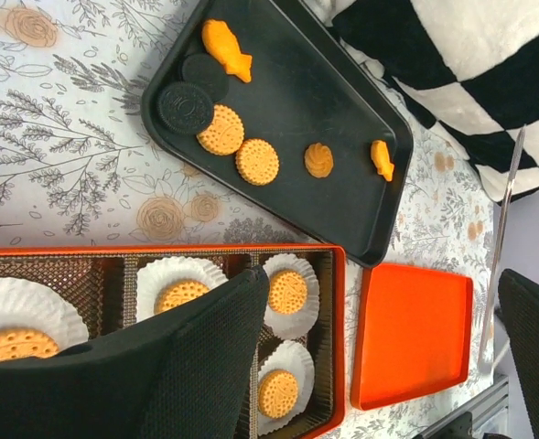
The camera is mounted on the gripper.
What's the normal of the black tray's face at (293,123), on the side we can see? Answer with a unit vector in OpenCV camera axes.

x=0.58, y=-0.03, z=-0.82

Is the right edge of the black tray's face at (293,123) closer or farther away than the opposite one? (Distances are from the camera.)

Farther away.

